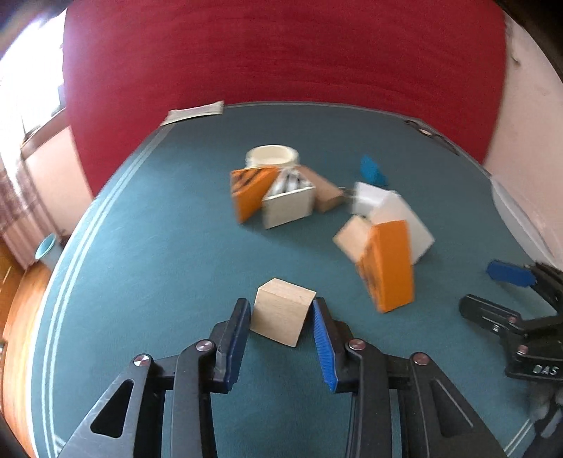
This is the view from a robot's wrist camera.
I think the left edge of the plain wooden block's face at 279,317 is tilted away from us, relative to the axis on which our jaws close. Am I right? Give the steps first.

Normal (right, down, forward): [-0.27, -0.01, -0.96]
Line between the fingertips: [1.00, 0.01, 0.00]
Result: Yes

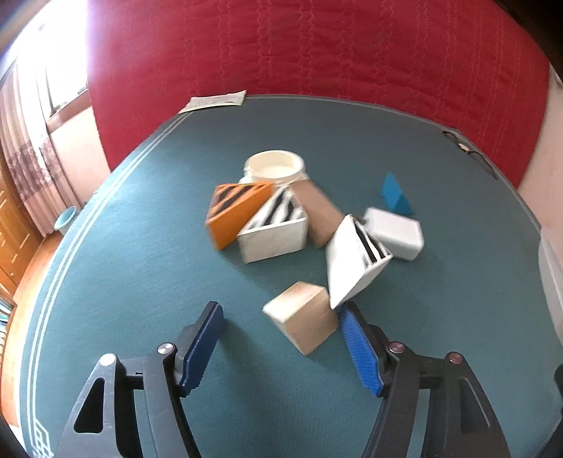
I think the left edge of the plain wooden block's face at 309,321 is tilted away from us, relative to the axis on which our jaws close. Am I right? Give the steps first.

Normal (right, down, forward): [0.46, -0.01, -0.89]
Line between the fingertips: [1.00, 0.01, 0.00]
Result: No

